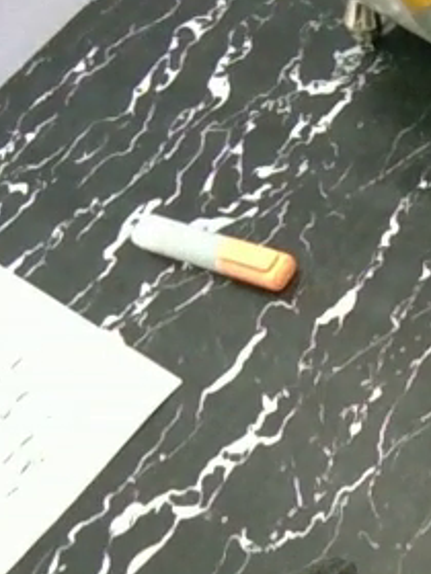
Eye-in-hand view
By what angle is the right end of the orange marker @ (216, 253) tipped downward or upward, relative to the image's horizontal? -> 17 deg down
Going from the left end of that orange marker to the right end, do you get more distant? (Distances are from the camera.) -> no
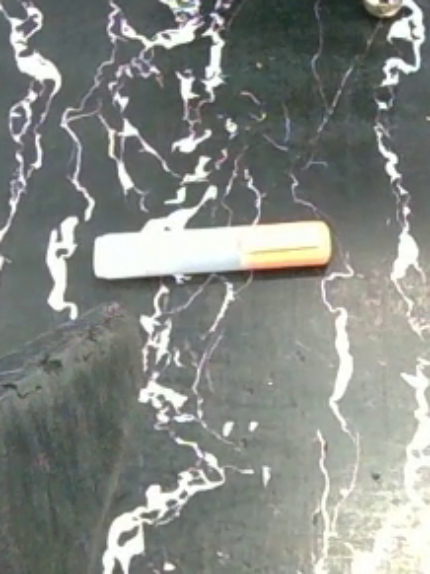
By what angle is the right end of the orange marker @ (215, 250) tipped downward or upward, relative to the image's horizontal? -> 3 deg up
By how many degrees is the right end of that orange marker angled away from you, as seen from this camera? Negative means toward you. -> -7
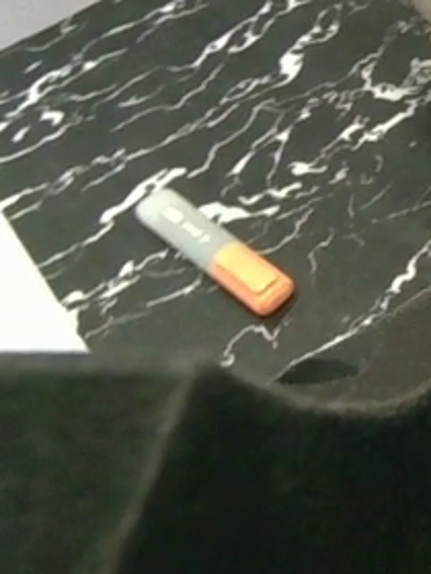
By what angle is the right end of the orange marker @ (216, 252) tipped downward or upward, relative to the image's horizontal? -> 39 deg down
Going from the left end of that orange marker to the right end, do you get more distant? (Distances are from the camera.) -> no
